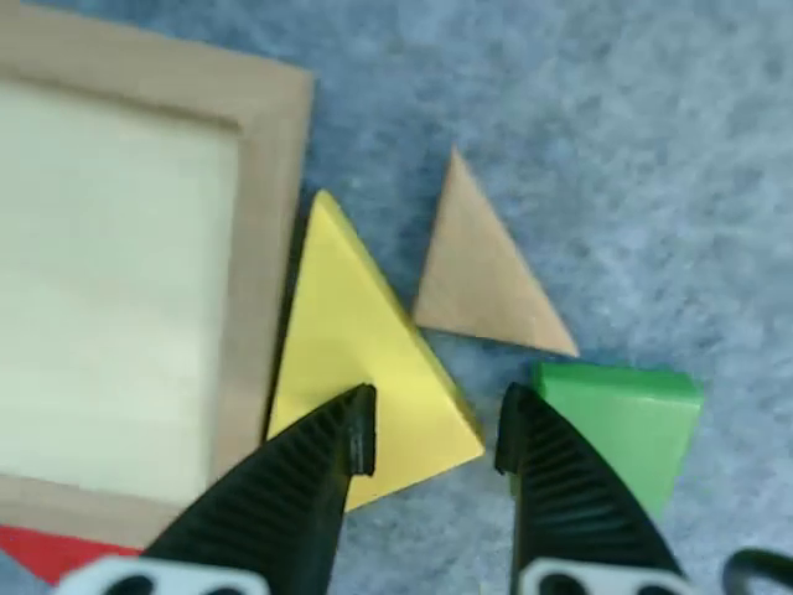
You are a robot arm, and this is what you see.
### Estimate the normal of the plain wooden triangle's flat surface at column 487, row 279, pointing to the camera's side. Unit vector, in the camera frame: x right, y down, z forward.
(-0.05, 0.46, -0.89)

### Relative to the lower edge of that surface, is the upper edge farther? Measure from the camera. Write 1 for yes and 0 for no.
0

